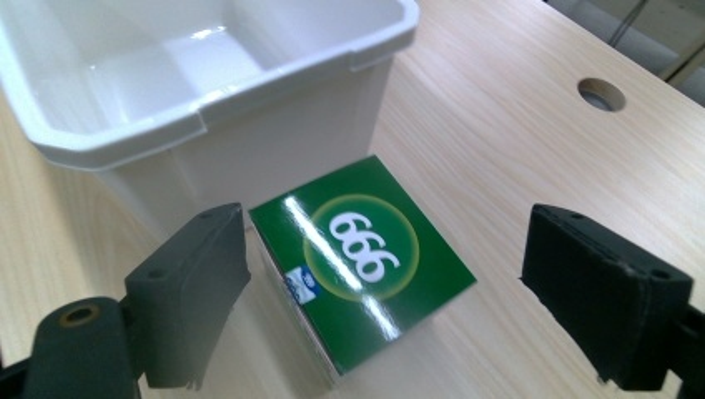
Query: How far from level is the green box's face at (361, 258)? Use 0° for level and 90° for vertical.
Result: 1°
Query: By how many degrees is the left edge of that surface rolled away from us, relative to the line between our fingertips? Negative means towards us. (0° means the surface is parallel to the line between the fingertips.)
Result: -4
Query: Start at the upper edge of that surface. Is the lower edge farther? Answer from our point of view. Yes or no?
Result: no
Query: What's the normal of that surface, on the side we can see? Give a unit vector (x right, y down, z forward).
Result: x=0.09, y=-0.52, z=-0.85
